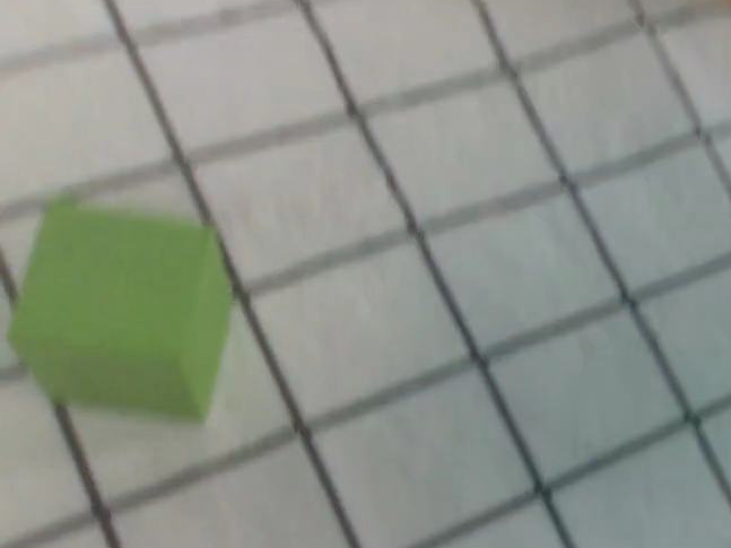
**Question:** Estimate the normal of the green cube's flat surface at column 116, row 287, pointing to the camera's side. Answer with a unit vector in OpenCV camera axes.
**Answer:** (0.01, -0.43, -0.90)

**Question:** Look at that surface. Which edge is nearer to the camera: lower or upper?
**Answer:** The lower edge.

